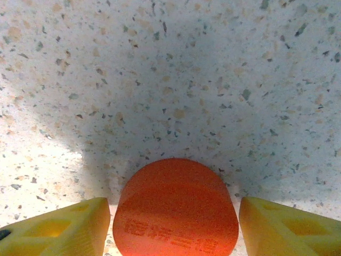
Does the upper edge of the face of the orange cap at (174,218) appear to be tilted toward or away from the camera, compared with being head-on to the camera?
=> Toward.
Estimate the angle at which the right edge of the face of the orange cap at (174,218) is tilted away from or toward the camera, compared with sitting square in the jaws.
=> 0°.
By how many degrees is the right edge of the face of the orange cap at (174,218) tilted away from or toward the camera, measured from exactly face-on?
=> 0°.
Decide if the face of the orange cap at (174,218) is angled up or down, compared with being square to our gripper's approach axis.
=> Up.
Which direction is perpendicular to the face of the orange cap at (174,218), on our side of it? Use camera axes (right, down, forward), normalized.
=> (-0.01, 0.30, -0.95)
